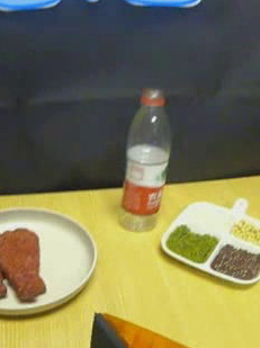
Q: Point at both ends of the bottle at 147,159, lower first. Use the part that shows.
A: 137,231 and 151,88
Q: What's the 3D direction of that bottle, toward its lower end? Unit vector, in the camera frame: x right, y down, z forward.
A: [-0.09, 0.96, 0.27]
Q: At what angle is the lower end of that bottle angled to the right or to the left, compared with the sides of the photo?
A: To the left by 6 deg
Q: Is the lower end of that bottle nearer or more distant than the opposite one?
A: More distant
